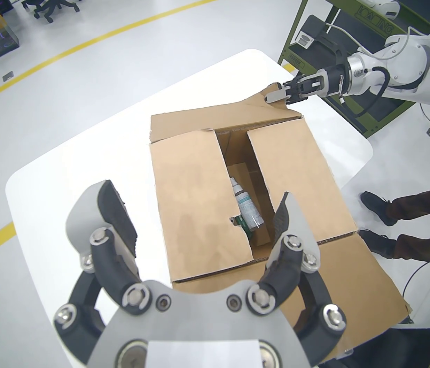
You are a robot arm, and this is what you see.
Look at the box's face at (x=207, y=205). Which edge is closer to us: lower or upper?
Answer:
the lower edge
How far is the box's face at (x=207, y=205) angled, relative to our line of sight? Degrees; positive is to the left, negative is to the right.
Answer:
-2
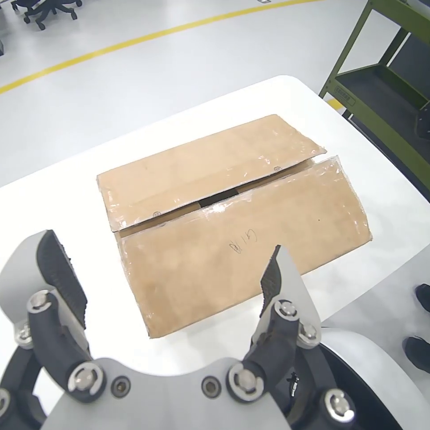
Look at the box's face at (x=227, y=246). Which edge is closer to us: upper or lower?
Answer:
the lower edge
